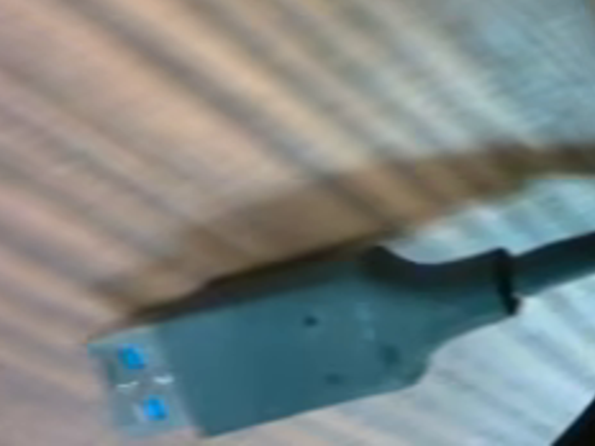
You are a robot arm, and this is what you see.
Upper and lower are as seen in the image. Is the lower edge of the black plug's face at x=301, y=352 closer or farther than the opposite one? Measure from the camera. farther
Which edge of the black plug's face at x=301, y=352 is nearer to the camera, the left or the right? right
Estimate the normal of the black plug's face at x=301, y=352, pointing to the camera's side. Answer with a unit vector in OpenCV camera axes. (-0.40, 0.59, -0.70)
